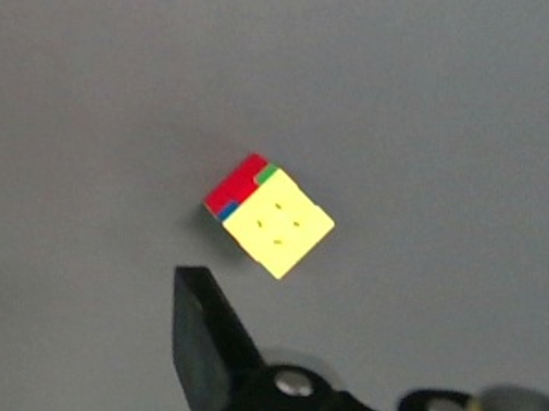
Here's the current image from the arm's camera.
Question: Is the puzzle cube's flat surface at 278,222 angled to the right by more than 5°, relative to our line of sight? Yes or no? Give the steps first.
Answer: Normal (right, down, forward): x=0.30, y=0.26, z=-0.92
Result: yes

